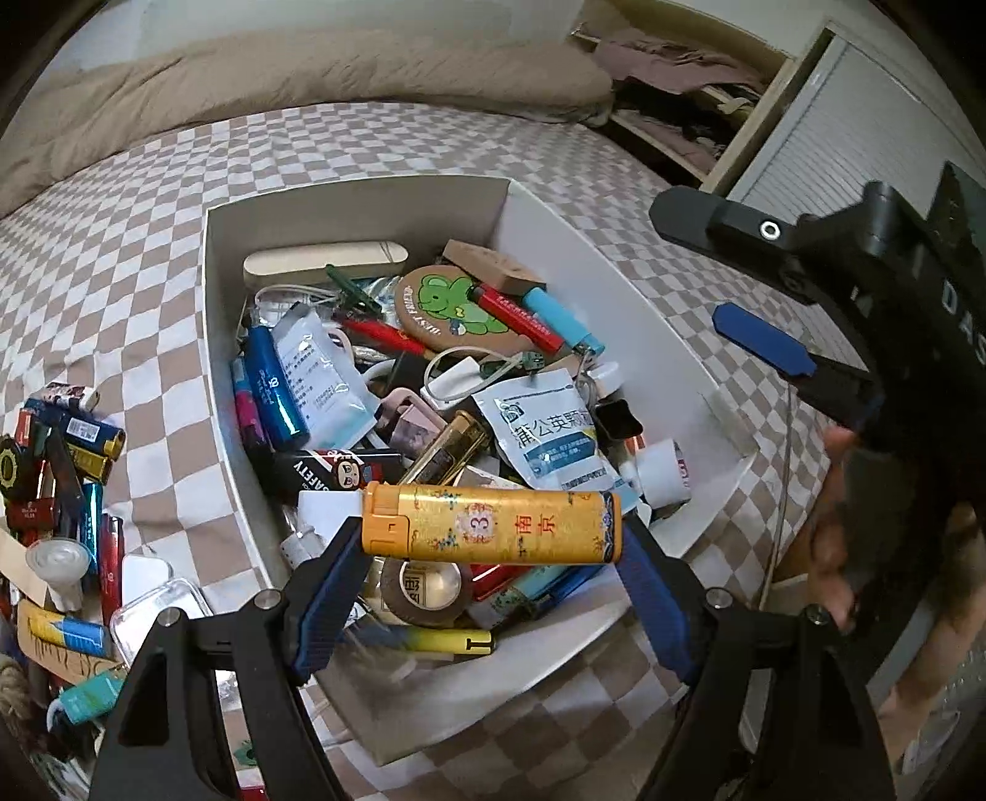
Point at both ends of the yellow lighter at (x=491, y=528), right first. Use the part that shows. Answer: (x=621, y=529) and (x=362, y=518)
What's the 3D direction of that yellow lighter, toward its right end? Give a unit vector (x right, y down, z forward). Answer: [1.00, 0.04, 0.00]
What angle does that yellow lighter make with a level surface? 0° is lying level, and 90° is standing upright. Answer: 14°.
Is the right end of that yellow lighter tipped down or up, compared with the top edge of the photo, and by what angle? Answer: Down by 2°.
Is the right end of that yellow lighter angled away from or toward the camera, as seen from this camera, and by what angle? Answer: Away from the camera by 1°.
